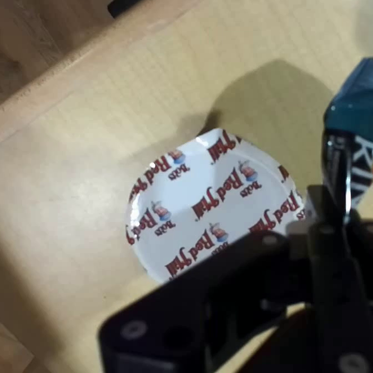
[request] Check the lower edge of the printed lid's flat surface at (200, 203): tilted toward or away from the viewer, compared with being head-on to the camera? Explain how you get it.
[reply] Normal (right, down, forward): [-0.14, 0.31, -0.94]
Result: away
